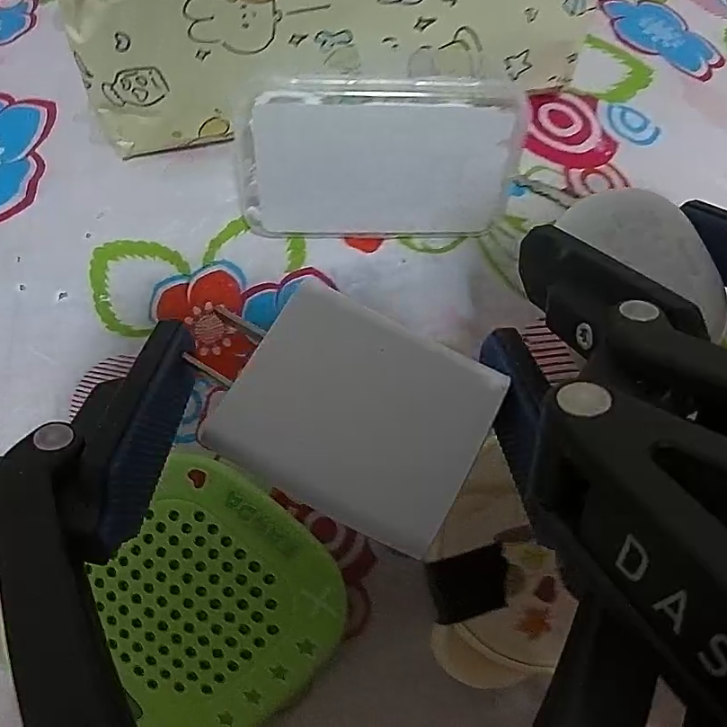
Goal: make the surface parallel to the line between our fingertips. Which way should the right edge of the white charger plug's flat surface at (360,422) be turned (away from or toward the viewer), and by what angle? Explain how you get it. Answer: Normal (right, down, forward): (0.03, -0.34, -0.94)
Line between the fingertips: (1.00, -0.01, 0.07)
Result: turn it away from the viewer by 2°
